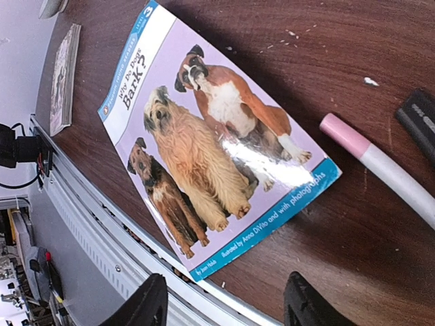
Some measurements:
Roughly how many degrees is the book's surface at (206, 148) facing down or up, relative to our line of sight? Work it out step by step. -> Normal (right, down, forward): (-0.63, 0.13, -0.76)
Result: Down by 7 degrees
